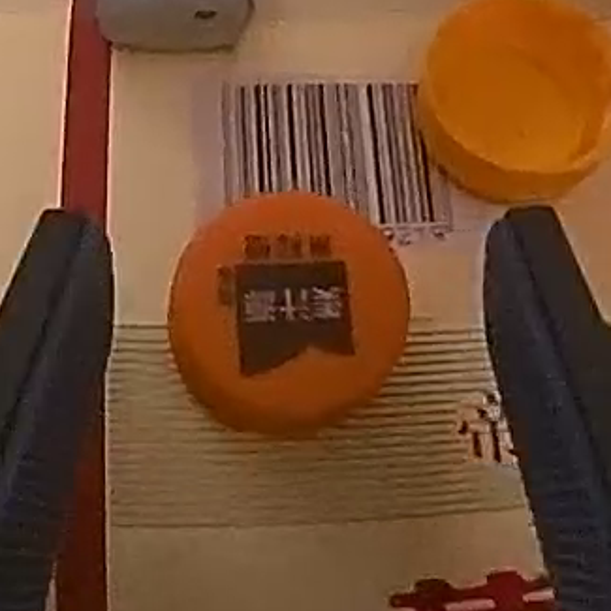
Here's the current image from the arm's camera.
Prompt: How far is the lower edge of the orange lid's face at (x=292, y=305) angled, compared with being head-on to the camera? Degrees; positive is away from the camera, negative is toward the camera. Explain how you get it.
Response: Normal (right, down, forward): [0.11, -0.28, -0.95]
Result: -16

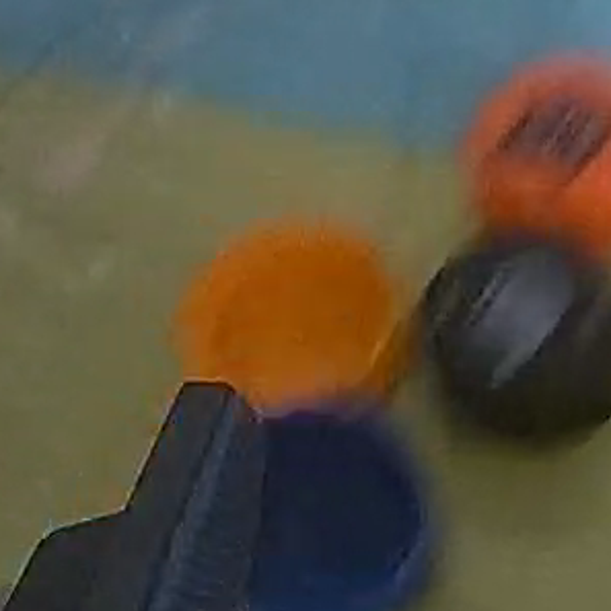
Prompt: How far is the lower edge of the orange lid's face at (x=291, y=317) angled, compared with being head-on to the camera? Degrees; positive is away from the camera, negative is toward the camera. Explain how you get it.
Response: Normal (right, down, forward): [-0.24, -0.45, -0.86]
Result: -27

